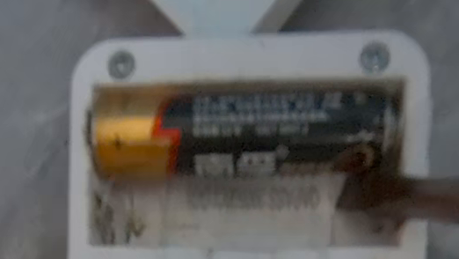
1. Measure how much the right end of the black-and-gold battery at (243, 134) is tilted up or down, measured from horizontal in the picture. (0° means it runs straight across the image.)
up by 1°
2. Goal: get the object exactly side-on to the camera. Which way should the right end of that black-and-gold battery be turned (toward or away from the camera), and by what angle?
turn it away from the camera by 6°
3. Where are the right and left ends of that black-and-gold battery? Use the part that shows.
(399, 132) and (90, 135)
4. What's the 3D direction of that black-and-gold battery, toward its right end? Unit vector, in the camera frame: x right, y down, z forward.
[0.99, -0.01, -0.12]
